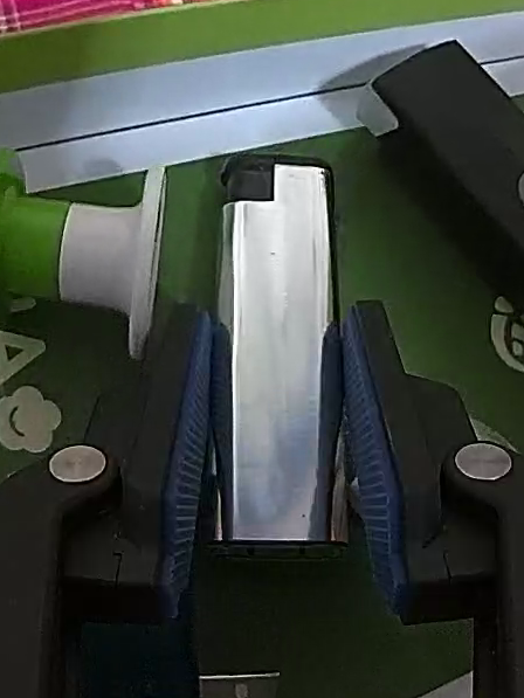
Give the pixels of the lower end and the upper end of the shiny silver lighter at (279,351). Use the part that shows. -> (275,547) and (283,154)
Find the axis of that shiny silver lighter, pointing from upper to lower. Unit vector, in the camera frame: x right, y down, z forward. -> x=-0.03, y=0.95, z=-0.32
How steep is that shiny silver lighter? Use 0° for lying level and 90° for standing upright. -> 2 degrees
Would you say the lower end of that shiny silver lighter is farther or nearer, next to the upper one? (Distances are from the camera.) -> nearer
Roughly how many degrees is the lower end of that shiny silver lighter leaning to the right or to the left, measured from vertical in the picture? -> to the left by 1 degree
